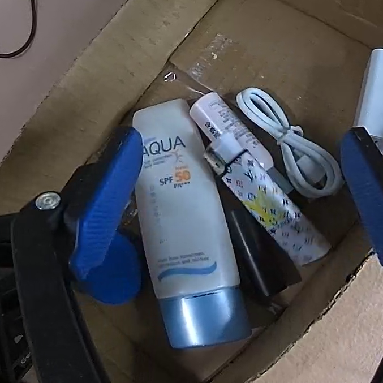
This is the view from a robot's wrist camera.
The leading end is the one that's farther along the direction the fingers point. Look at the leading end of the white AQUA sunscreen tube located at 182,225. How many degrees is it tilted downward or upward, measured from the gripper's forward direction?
37° up
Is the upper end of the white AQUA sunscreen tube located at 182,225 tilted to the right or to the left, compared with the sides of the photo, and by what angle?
10° left
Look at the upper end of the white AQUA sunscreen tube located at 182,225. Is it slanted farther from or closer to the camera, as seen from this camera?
farther
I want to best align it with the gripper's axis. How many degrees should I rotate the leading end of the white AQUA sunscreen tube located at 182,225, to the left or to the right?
turn it 15° right
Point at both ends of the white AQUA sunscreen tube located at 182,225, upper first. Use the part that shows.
164,101 and 208,345
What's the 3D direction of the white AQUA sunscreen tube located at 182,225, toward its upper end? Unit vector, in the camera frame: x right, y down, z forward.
[-0.15, -0.96, 0.25]
